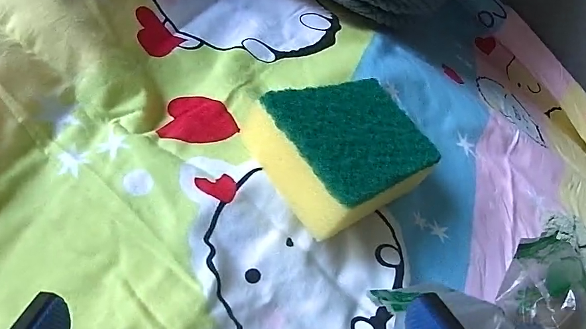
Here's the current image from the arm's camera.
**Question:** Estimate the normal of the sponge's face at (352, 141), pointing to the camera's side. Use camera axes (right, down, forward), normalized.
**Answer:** x=0.44, y=-0.62, z=-0.64

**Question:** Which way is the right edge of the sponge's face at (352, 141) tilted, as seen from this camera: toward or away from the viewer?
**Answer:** Away from the viewer.

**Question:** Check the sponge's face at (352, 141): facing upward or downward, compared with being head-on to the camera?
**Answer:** Upward.

